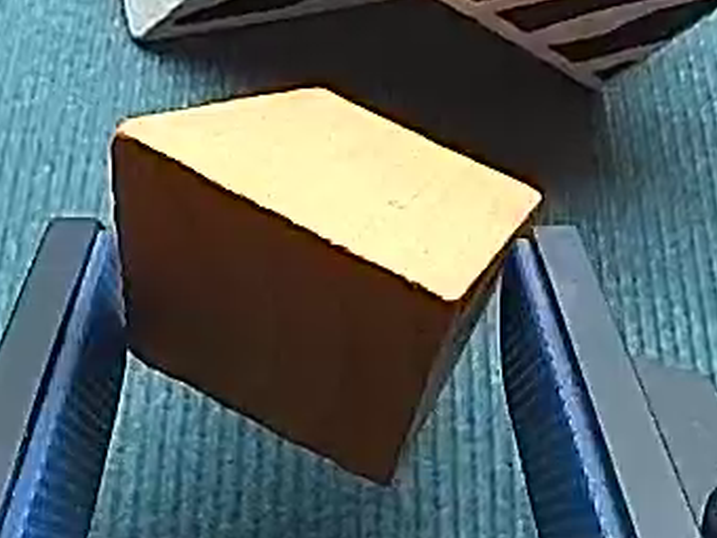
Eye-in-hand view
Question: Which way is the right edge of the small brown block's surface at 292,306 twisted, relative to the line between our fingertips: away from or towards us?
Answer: towards

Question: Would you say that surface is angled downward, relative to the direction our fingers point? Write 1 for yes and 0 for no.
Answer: 1

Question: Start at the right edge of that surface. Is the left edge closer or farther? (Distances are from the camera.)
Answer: farther

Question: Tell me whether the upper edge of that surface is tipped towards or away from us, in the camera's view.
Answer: towards

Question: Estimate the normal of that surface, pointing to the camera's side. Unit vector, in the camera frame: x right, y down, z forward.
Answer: (-0.44, 0.68, -0.59)

